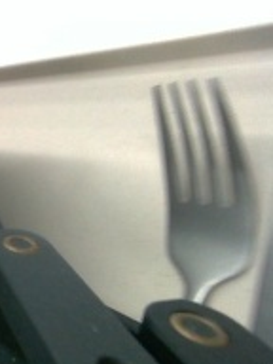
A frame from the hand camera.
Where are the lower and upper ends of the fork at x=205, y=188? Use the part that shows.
x=217, y=304 and x=194, y=79
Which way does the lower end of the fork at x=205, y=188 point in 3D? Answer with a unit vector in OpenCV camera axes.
(0.02, 0.96, -0.27)
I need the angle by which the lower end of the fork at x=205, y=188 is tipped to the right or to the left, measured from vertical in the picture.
6° to the right.
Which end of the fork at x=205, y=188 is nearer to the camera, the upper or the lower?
The lower end.
